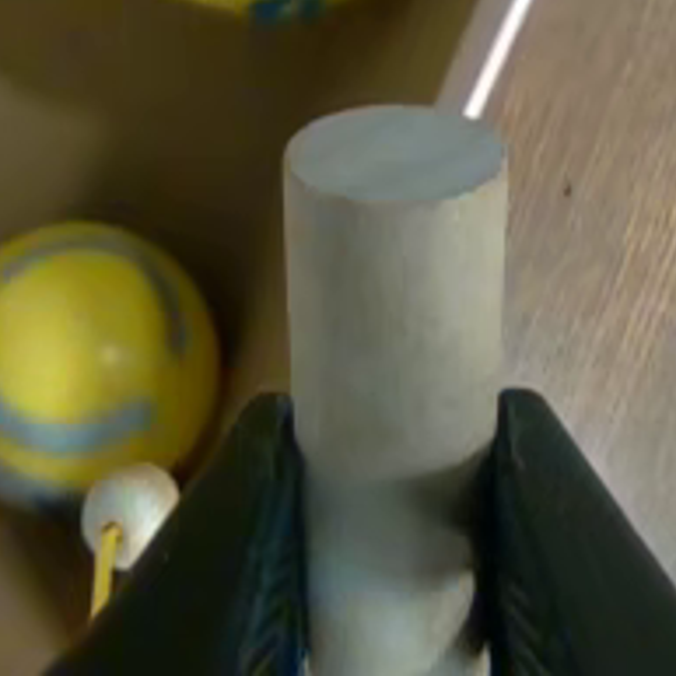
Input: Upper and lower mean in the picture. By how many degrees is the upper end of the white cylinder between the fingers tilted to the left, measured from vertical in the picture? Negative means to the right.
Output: -2
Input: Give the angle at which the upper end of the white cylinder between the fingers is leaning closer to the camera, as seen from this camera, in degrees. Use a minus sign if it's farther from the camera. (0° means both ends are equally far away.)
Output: 35
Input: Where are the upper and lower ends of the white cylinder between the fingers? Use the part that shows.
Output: x=400, y=111 and x=385, y=675
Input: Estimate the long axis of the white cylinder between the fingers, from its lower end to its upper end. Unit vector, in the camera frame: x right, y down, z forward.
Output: [0.00, -0.85, -0.52]
